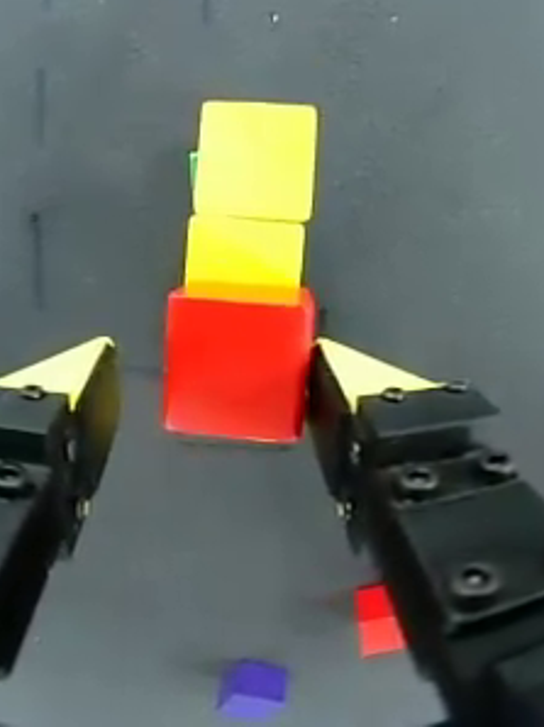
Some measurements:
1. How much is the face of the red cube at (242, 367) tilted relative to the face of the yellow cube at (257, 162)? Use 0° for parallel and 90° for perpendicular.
5 degrees
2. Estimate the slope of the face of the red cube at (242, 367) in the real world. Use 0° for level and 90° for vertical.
7 degrees
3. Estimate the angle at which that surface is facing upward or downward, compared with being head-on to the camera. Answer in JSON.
{"direction": "down", "degrees": 10}
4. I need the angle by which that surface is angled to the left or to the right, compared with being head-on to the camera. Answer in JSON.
{"direction": "left", "degrees": 5}
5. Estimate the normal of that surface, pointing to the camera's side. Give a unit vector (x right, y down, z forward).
(-0.02, 0.16, -0.99)
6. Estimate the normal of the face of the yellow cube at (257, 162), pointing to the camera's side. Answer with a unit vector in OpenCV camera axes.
(-0.02, 0.26, -0.97)
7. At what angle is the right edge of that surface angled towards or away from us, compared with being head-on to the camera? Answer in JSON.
{"direction": "towards", "degrees": 3}
